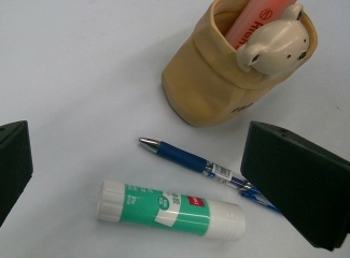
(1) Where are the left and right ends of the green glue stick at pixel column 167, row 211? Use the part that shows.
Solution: column 99, row 198 and column 245, row 225
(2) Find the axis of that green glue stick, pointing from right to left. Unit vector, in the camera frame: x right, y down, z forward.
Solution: x=-0.93, y=-0.21, z=-0.29
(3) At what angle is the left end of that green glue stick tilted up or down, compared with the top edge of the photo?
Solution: 11° up
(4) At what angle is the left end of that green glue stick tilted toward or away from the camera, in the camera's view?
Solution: 20° toward the camera
